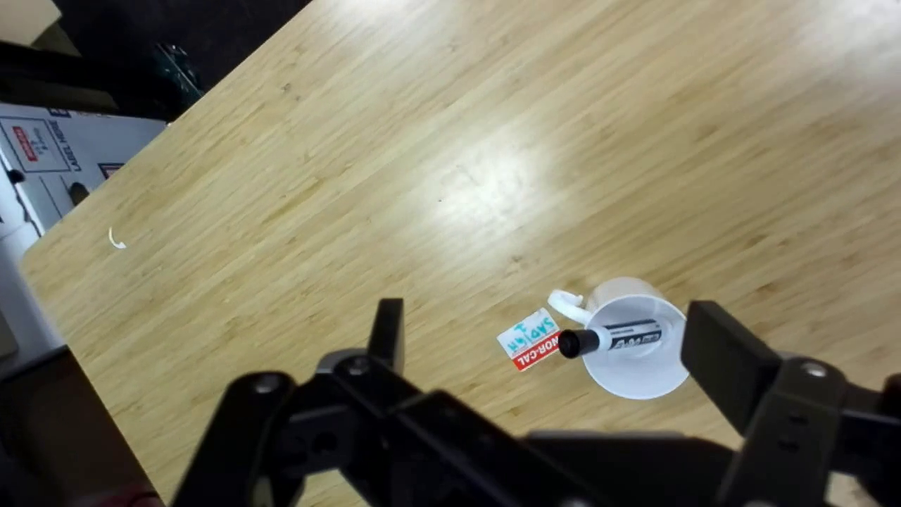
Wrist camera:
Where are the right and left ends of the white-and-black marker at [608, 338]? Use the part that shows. [661, 330] and [558, 345]
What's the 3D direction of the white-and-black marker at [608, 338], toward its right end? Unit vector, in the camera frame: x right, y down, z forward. [0.85, -0.02, 0.52]
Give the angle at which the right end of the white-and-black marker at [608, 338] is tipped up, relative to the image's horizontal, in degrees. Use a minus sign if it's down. 9
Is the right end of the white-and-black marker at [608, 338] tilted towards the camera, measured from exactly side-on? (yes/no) no
